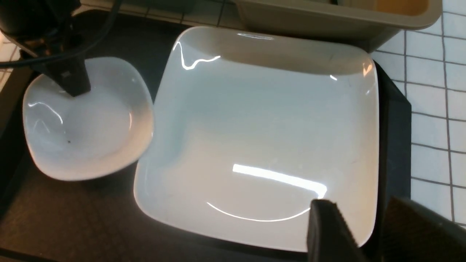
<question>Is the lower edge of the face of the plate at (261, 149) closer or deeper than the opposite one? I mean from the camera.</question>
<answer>closer</answer>
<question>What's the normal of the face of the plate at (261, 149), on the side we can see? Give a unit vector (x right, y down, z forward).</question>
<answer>x=0.00, y=-0.39, z=-0.92</answer>
